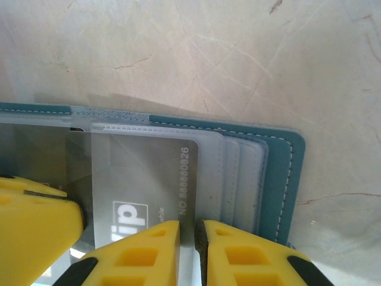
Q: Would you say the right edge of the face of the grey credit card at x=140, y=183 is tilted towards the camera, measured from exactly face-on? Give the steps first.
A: Normal (right, down, forward): x=-0.27, y=0.21, z=-0.94
Result: yes
